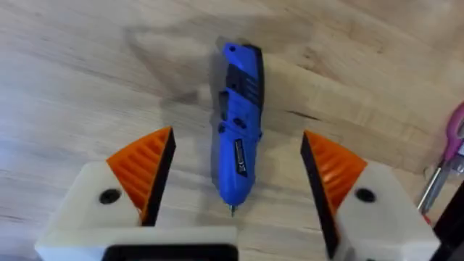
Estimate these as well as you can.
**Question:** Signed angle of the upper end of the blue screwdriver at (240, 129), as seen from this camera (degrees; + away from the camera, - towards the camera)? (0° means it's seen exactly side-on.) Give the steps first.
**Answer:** Ends: upper (248, 44); lower (232, 215)
Axis, lower to upper (right, down, forward): x=0.09, y=-0.97, z=-0.22
Result: -14

